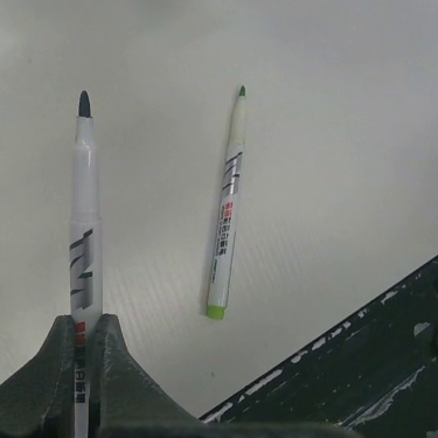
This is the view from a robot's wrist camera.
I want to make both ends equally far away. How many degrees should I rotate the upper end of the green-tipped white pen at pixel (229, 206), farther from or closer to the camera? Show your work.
Ends: upper (242, 86); lower (215, 319)
Axis, lower to upper (right, down, forward): [0.11, -0.99, 0.13]
Result: turn it 10 deg closer to the camera

